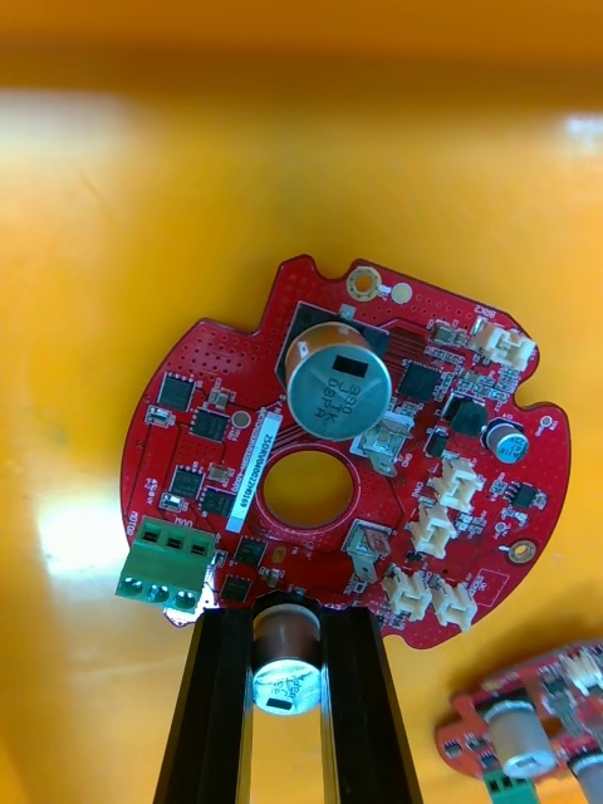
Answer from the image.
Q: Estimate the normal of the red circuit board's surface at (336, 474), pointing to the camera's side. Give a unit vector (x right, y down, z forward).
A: (0.22, 0.35, -0.91)
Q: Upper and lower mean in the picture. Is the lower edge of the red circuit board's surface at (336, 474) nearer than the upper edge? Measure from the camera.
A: no
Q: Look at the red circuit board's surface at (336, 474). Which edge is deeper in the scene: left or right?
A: right
